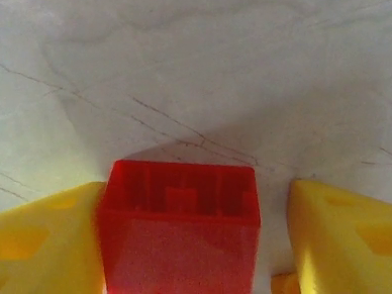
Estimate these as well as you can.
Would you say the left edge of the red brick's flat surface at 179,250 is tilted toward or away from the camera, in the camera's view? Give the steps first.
Normal (right, down, forward): x=-0.08, y=0.60, z=-0.80
Result: Away.
